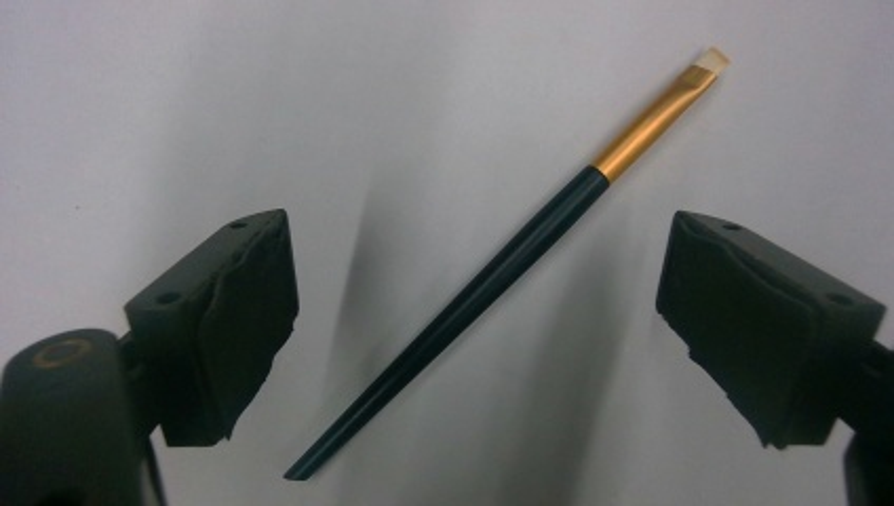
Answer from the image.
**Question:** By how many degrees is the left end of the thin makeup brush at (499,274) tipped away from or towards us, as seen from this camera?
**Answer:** 5° away from us

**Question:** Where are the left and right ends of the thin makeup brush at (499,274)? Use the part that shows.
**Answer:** (289,482) and (721,53)

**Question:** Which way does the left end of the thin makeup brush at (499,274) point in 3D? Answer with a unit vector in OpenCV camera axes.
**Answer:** x=-0.70, y=0.71, z=0.10

